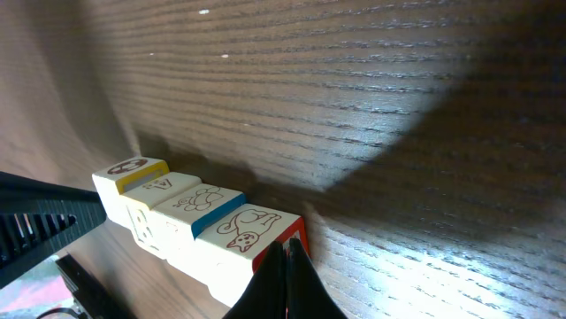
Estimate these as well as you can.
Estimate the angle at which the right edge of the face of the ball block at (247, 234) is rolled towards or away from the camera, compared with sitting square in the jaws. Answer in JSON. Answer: {"direction": "towards", "degrees": 10}
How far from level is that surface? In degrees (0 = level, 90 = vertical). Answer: 87°
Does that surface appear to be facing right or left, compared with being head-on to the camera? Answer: Left
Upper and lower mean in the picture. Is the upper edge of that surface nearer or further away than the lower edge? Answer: Further away
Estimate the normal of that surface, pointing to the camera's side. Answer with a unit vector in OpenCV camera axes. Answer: x=-0.16, y=-0.91, z=-0.38
